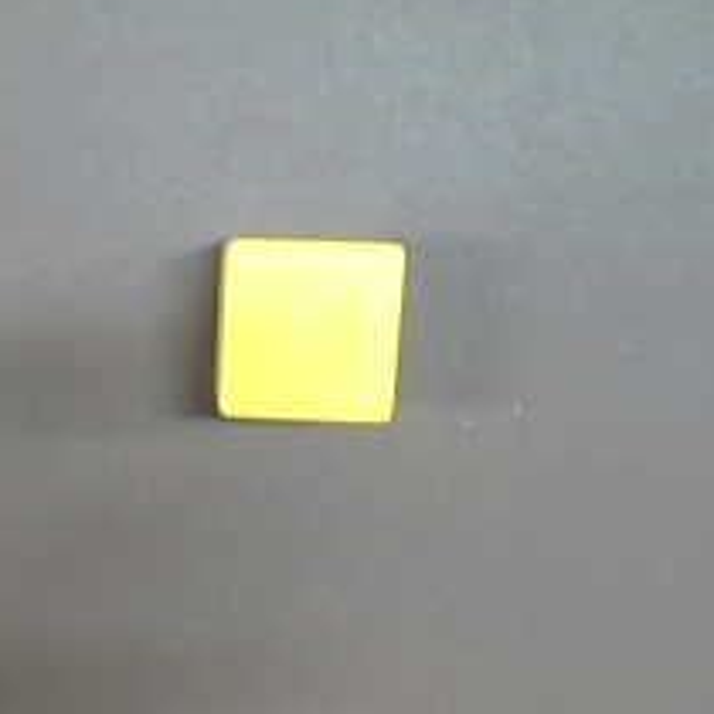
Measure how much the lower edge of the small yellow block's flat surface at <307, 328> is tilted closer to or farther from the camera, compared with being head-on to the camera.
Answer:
Farther by 3 deg.
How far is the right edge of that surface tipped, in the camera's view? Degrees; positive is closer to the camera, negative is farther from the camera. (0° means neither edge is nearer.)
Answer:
-8
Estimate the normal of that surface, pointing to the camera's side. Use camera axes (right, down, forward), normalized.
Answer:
x=0.17, y=0.07, z=-0.98
